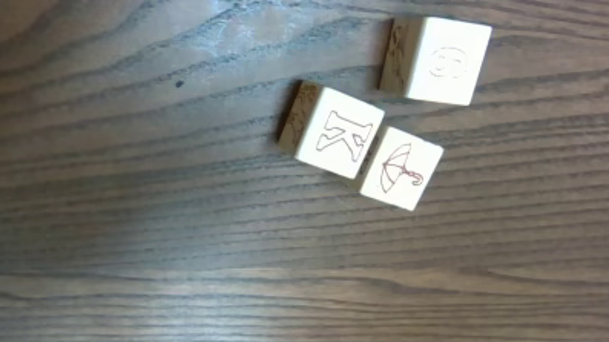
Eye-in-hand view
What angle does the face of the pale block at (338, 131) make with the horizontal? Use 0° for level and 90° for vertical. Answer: 3 degrees
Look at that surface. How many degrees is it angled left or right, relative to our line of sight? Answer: right by 22 degrees
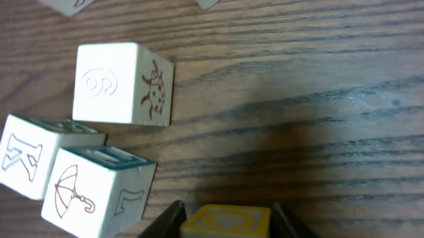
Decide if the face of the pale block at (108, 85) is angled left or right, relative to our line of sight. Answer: left
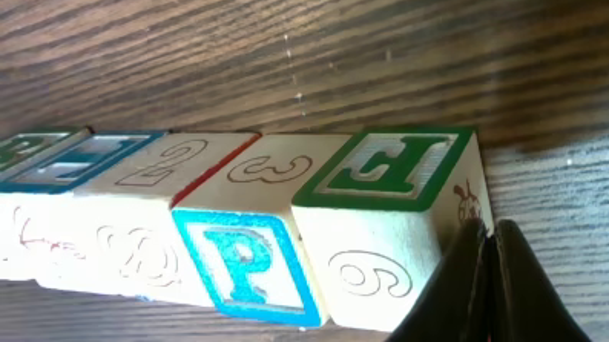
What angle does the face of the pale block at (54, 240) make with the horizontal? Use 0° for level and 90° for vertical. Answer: 3 degrees
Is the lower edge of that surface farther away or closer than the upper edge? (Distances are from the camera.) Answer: farther away
